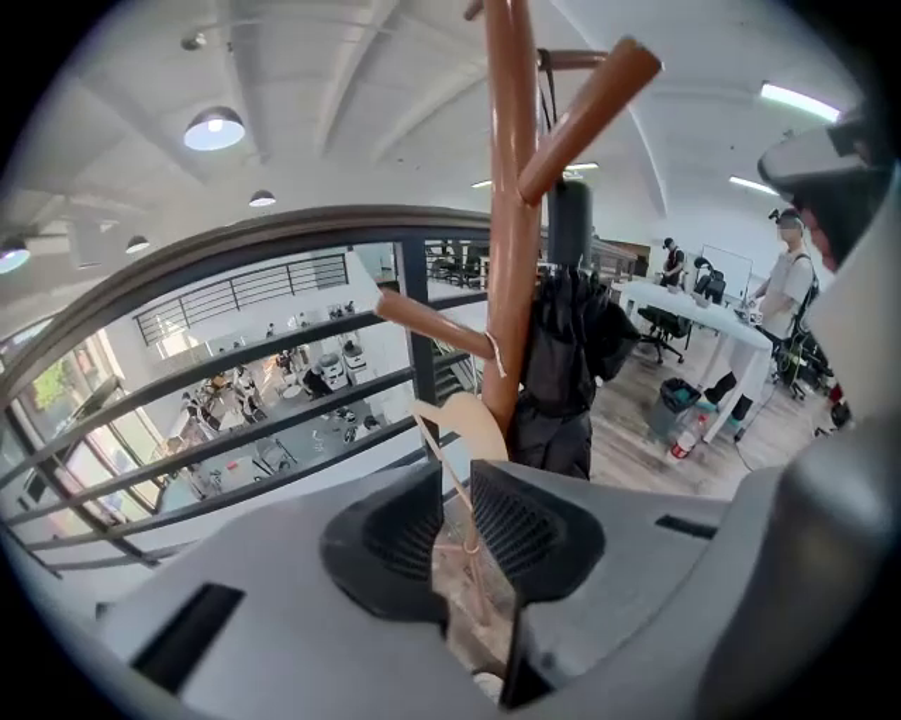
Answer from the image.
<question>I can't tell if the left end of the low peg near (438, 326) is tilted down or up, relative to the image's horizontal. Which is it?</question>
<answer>Up.</answer>
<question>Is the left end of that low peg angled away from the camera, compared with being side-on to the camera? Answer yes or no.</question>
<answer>No.</answer>
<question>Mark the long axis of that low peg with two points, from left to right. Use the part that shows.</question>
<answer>(378, 300) and (496, 353)</answer>
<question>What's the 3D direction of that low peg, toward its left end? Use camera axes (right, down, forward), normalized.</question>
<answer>[-0.82, -0.31, -0.48]</answer>
